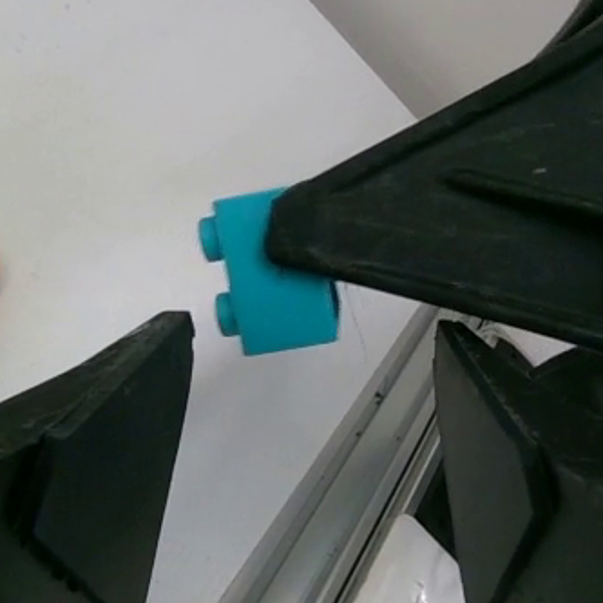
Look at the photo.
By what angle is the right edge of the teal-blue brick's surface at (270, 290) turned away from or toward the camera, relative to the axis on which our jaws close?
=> Toward the camera by 2°
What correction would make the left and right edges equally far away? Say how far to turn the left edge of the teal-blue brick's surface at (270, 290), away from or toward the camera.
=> Turn it toward the camera by 8°
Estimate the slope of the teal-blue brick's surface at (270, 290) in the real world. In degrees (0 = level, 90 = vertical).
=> 54°
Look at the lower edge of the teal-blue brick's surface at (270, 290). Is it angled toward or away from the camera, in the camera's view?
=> Away from the camera
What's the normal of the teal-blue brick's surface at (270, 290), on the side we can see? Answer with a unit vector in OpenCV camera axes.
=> [-0.09, 0.17, -0.98]
